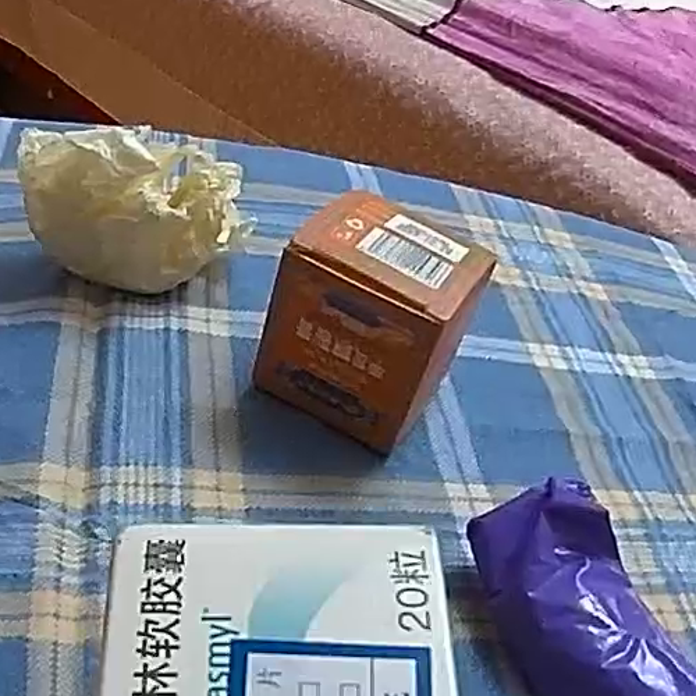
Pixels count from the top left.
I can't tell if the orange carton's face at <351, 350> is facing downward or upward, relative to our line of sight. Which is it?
down
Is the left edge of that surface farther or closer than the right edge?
farther
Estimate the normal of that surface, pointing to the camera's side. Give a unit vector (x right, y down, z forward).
[-0.42, 0.48, -0.77]
